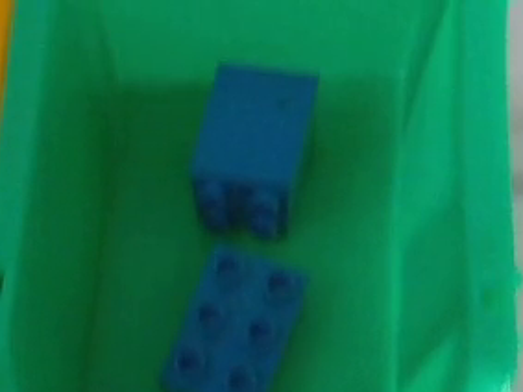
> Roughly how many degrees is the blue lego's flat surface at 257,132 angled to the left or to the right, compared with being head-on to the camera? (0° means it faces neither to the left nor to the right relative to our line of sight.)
0 degrees
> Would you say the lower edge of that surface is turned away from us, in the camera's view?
nope
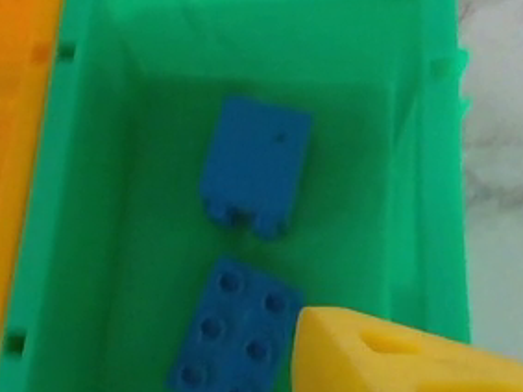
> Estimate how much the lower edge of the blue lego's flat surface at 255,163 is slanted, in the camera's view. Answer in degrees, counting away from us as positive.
-15
